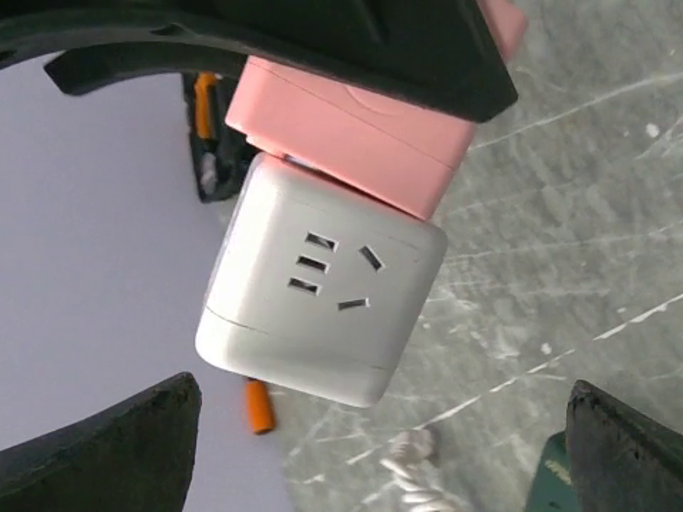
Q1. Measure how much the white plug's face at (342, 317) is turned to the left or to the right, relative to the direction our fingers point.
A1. 18° right.

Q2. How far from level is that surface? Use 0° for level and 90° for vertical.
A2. 69°.

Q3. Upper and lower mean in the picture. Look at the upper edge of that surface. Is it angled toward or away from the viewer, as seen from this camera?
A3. Toward.

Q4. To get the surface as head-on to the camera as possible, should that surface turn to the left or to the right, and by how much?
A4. Turn it 10° left.

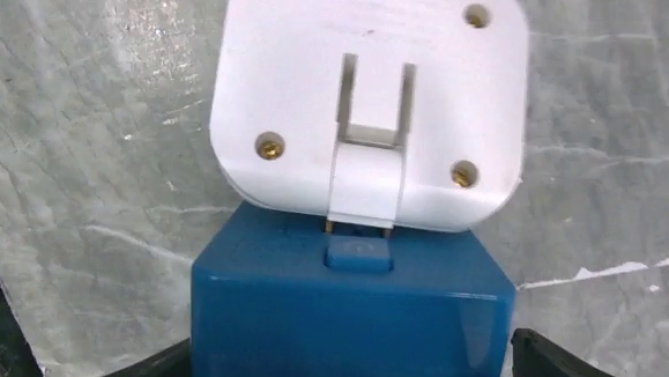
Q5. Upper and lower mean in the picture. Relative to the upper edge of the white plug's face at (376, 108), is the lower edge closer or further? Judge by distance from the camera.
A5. Closer.

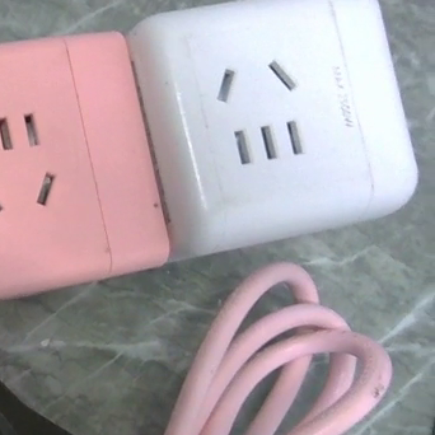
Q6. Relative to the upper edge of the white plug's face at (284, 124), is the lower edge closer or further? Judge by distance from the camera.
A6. Closer.

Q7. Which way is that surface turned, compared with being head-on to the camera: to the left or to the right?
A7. Right.

